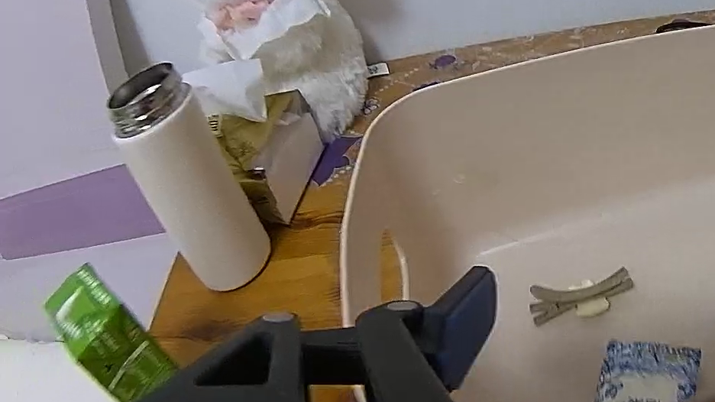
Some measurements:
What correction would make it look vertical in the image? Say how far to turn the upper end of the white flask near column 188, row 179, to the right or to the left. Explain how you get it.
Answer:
Ends: upper column 138, row 73; lower column 249, row 281
Result: Turn it right by 28 degrees.
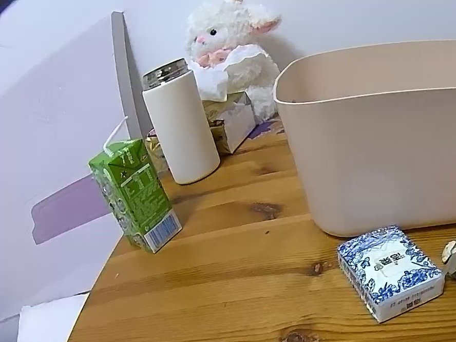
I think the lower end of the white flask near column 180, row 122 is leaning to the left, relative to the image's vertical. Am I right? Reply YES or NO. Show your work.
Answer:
Ends: lower column 198, row 181; upper column 166, row 64
Result: NO
